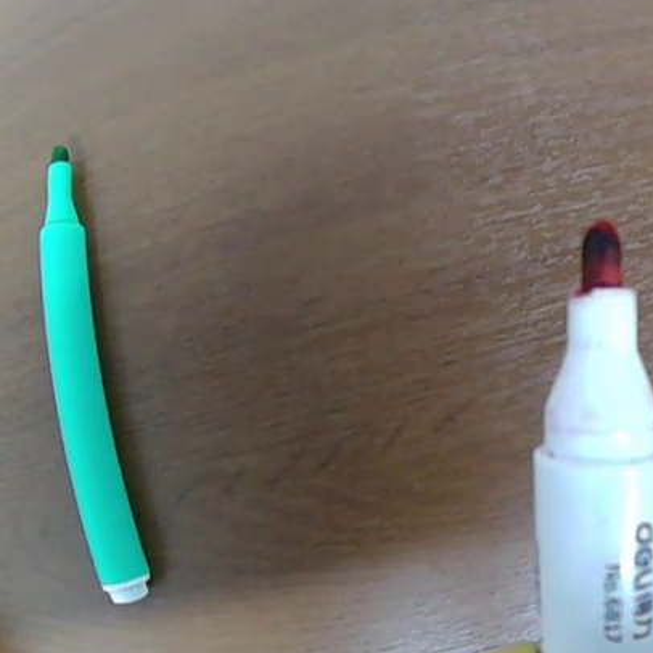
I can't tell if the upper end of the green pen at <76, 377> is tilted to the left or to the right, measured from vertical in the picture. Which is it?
To the left
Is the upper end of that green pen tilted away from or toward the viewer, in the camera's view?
Away from the viewer
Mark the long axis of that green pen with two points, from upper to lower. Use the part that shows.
<62, 146> and <132, 602>
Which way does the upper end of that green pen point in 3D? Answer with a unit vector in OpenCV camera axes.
(-0.21, -0.96, 0.16)
